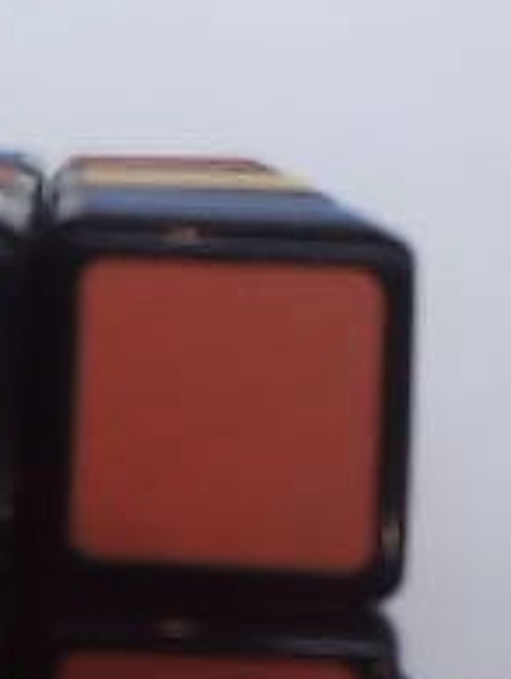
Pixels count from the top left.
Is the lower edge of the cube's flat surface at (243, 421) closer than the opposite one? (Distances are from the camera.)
nope
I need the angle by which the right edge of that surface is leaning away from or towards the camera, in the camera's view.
away from the camera by 6°
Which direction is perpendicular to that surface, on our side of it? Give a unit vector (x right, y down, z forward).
x=0.12, y=0.15, z=-0.98
